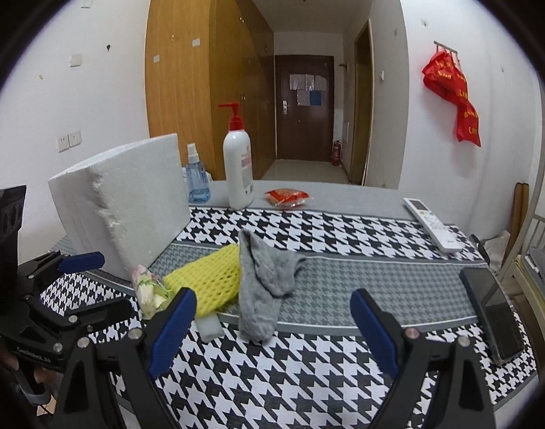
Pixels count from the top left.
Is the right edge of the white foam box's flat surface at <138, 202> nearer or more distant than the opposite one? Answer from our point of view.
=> more distant
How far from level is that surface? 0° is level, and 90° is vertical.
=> 89 deg
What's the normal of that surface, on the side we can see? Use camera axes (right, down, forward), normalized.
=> [0.98, 0.07, -0.18]
